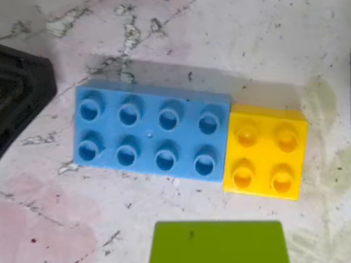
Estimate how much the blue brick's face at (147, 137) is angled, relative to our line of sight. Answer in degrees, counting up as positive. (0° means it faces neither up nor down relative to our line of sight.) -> -17
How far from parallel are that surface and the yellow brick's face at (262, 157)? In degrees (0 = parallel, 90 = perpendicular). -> 2°
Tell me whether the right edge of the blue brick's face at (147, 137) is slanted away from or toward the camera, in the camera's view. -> toward
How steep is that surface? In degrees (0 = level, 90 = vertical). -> 2°
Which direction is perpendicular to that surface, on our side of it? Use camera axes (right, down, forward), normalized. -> x=-0.17, y=0.28, z=-0.95
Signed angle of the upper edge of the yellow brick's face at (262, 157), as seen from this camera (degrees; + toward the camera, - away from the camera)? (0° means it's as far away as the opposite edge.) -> 18
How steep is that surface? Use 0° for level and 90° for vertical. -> 1°
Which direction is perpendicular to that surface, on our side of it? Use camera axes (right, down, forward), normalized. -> x=-0.13, y=0.26, z=-0.96
